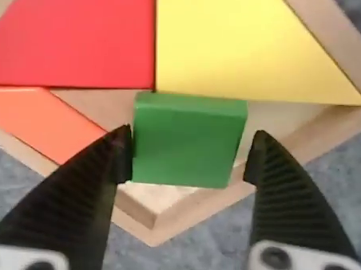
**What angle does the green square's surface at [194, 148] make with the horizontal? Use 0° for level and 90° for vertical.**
2 degrees

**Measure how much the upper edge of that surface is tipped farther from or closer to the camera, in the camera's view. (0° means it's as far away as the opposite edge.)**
43 degrees closer

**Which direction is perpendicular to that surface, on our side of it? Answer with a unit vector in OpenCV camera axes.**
[0.02, 0.66, -0.75]

